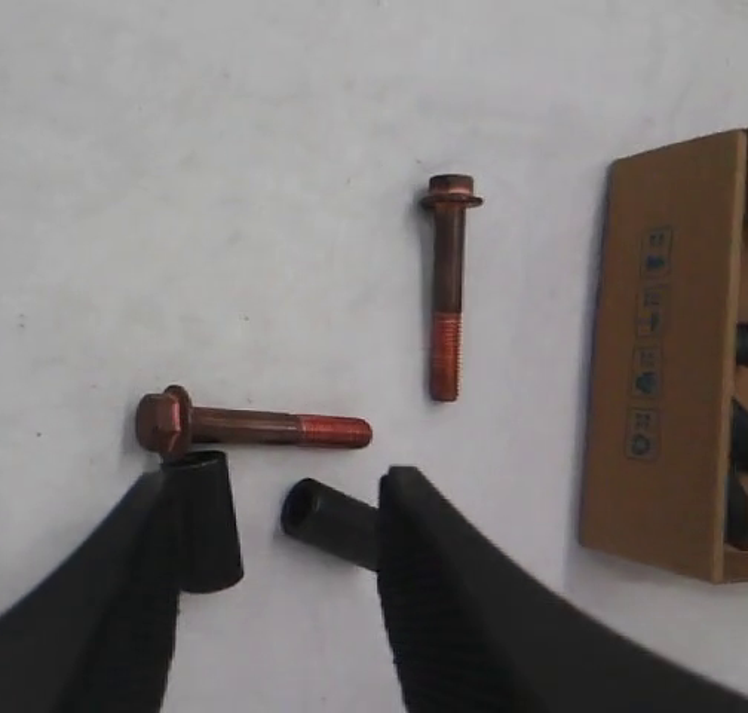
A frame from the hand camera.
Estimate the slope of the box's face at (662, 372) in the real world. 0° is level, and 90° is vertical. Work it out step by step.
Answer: Normal (right, down, forward): [-0.78, -0.14, -0.61]
Up: [0.57, -0.01, -0.82]
Result: 86 deg
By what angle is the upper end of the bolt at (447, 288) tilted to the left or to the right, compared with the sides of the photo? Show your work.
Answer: Ends: upper (452, 174); lower (443, 400)
Result: right by 2 deg
